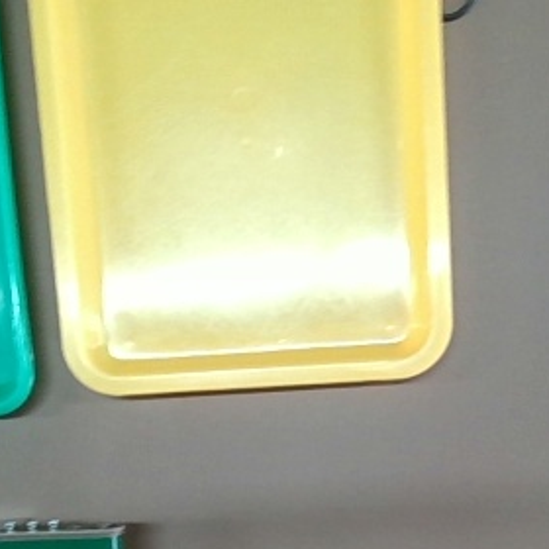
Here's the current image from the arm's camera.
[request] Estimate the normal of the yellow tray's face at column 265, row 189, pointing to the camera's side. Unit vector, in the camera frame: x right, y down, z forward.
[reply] (-0.06, -0.11, -0.99)
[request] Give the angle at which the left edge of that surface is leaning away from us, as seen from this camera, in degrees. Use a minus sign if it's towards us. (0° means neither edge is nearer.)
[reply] 4
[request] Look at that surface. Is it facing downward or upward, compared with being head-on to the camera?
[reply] Up.
